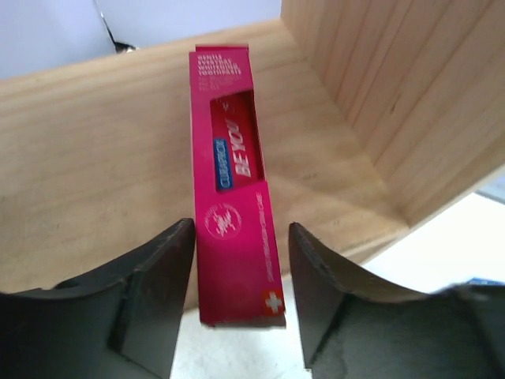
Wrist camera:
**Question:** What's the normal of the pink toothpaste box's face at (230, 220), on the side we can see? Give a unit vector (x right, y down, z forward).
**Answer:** x=0.02, y=-0.46, z=-0.89

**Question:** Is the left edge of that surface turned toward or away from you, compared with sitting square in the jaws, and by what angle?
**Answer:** toward by 1 deg

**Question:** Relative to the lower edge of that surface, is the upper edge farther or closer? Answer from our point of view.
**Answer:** farther

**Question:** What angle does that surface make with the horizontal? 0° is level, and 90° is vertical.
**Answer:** 1 deg

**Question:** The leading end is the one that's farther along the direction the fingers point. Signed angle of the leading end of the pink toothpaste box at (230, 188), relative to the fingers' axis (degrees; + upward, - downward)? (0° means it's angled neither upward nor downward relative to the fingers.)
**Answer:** 11

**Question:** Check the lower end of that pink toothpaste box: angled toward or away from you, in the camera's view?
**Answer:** toward

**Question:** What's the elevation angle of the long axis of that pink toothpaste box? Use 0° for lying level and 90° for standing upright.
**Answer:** 3 deg

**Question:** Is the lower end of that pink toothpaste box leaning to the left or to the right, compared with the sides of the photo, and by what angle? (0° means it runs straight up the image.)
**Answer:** right by 5 deg

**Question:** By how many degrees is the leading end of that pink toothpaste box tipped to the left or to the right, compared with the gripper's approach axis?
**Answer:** left by 7 deg

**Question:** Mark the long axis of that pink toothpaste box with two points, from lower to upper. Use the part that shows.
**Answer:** (242, 328) and (217, 45)

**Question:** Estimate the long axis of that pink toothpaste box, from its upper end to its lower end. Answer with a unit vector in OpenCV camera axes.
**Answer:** x=0.11, y=0.87, z=-0.48

